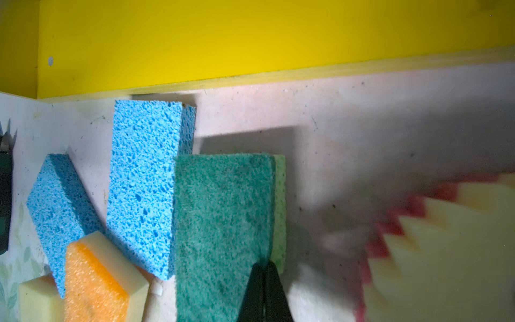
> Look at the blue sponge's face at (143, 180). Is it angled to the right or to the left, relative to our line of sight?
left
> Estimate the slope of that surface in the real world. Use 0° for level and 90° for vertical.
1°
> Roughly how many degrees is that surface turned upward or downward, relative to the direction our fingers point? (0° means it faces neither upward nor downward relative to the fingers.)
26° up
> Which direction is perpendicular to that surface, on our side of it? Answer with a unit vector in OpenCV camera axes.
(-0.40, -0.01, -0.92)
